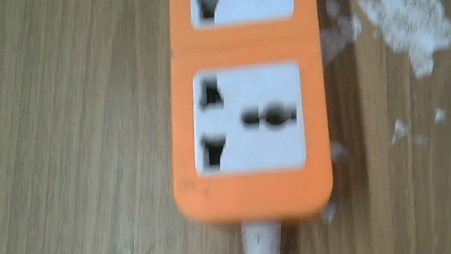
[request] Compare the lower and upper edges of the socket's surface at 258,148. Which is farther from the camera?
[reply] upper
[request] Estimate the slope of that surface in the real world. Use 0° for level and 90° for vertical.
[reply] 2°
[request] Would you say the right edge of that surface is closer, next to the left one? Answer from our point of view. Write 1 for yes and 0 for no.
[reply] 1
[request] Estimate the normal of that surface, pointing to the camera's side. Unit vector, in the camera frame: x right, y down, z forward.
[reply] (-0.24, -0.34, -0.91)
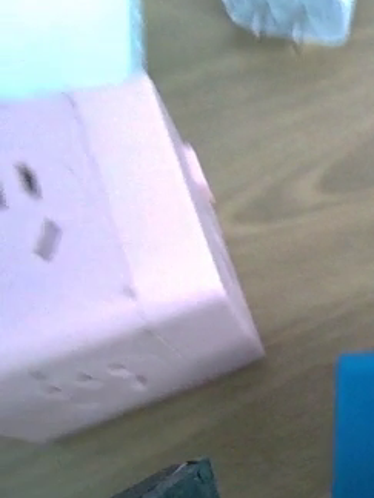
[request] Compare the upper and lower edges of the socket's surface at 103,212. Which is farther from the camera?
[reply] upper
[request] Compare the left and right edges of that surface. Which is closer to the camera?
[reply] right
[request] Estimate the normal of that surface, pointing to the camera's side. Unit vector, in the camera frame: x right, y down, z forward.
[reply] (-0.19, -0.39, -0.90)
